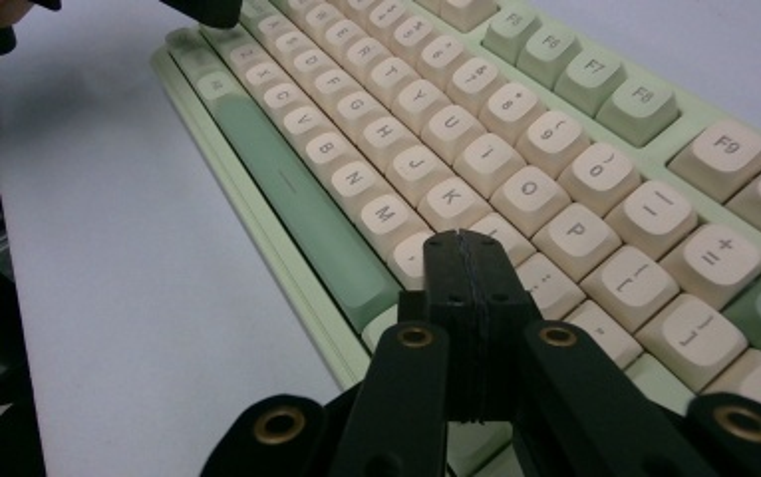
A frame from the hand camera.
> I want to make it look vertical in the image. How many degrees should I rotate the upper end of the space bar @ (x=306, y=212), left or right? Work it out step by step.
Ends: upper (x=225, y=96); lower (x=380, y=316)
Result: Turn it right by 35°
